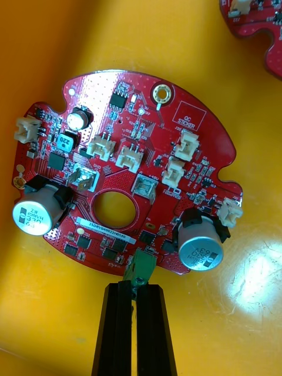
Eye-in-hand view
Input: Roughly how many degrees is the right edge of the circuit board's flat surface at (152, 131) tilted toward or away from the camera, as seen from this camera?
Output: 2° toward the camera
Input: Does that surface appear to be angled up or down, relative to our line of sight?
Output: down
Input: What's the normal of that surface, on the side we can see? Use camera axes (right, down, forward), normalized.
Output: x=-0.08, y=0.38, z=-0.92
